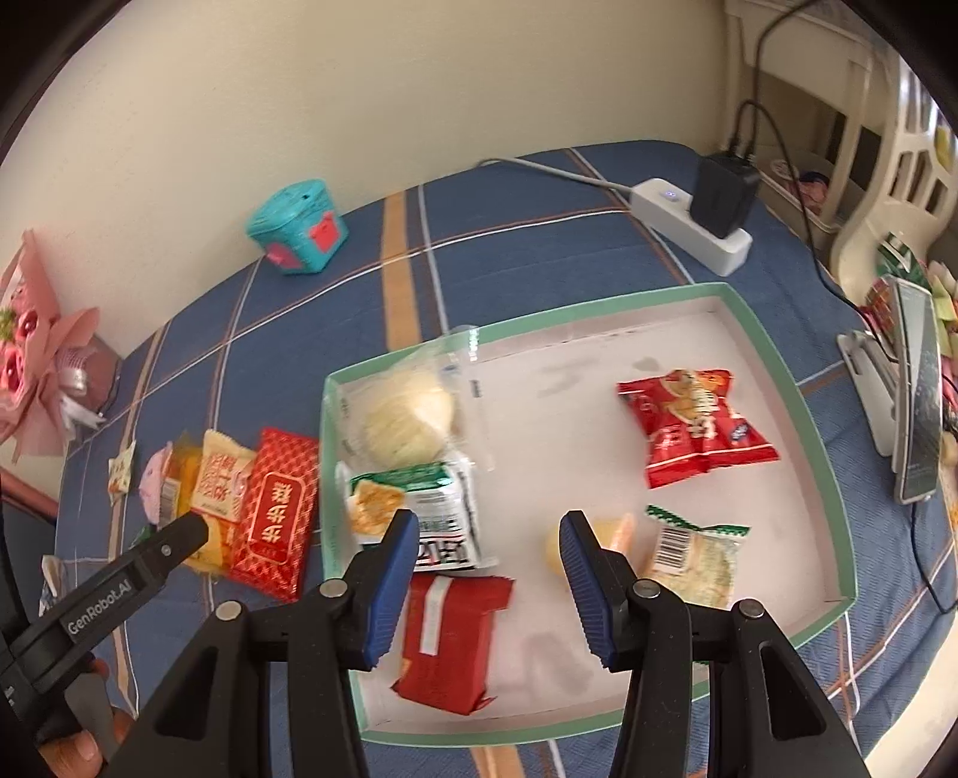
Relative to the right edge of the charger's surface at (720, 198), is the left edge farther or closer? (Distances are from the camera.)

farther

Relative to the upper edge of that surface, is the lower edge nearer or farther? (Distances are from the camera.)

farther

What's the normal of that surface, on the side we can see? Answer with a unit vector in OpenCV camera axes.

(-0.77, 0.61, -0.17)

